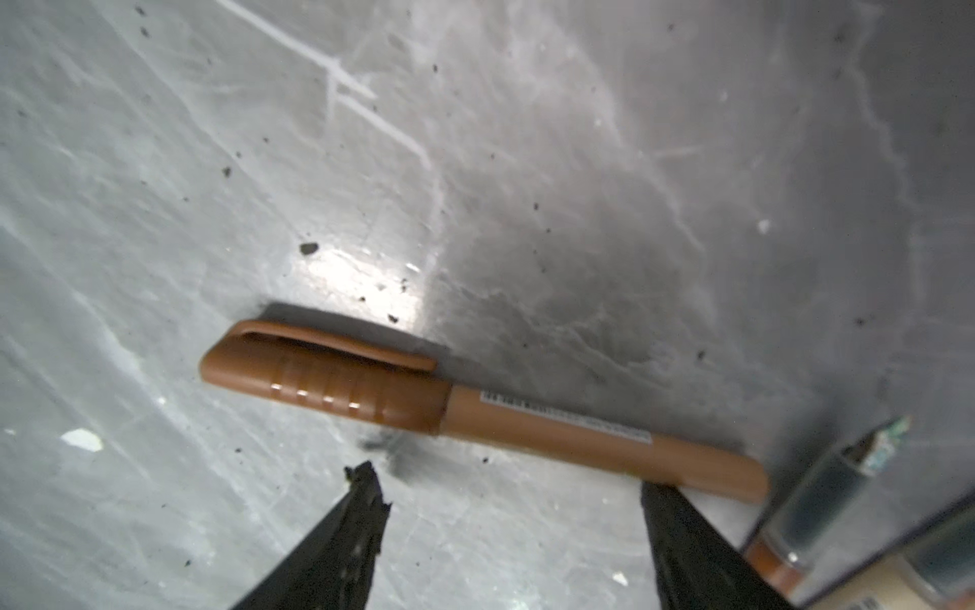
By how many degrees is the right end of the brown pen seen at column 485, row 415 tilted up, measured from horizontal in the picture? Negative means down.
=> -15
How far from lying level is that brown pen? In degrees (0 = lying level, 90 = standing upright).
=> 2 degrees.
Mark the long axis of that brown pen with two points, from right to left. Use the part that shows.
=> column 768, row 489 and column 210, row 342
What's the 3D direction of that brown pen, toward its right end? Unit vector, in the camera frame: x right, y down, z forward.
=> (0.97, 0.26, 0.00)
